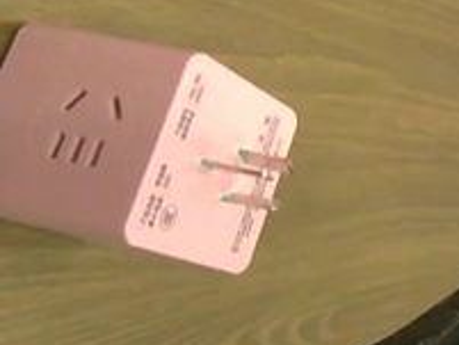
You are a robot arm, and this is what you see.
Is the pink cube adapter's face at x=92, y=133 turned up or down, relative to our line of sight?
Up
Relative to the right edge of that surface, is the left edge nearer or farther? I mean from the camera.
Farther
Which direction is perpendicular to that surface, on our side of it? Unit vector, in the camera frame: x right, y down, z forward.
(-0.54, -0.26, -0.80)
